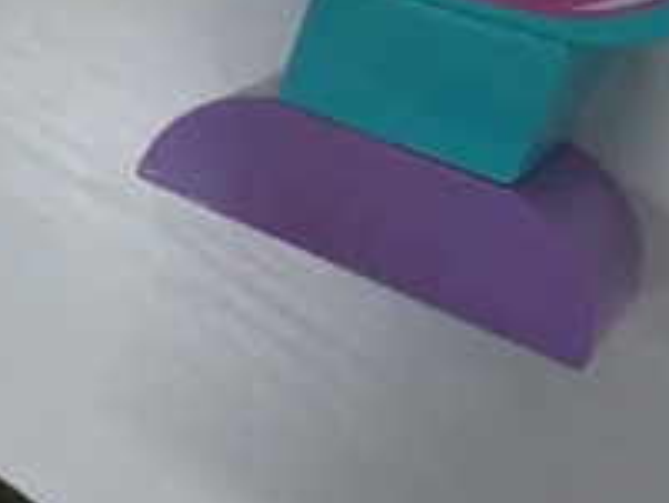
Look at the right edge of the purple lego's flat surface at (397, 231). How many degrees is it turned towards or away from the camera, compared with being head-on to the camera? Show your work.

Normal (right, down, forward): x=-0.33, y=0.25, z=-0.91
Result: Towards by 17°

